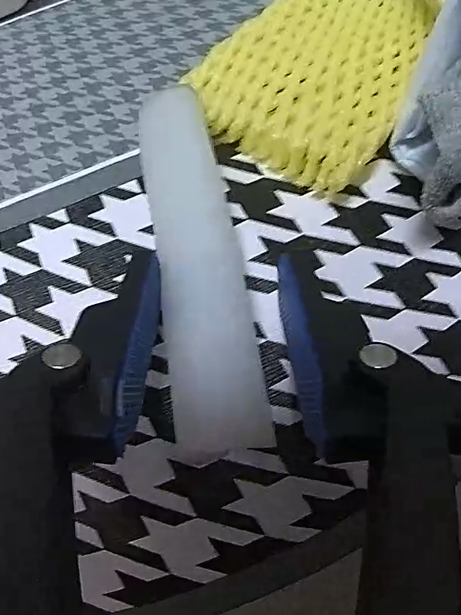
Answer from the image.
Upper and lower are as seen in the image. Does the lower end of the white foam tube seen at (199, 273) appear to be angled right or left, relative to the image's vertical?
Right
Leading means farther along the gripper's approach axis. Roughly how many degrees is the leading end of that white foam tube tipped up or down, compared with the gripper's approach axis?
38 degrees up
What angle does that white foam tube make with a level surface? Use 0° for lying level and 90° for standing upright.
3 degrees
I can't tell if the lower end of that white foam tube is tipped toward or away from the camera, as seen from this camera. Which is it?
Toward
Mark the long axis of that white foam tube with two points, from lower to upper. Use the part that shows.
(230, 456) and (171, 87)
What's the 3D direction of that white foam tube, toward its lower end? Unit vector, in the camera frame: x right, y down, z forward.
x=0.17, y=0.94, z=-0.28
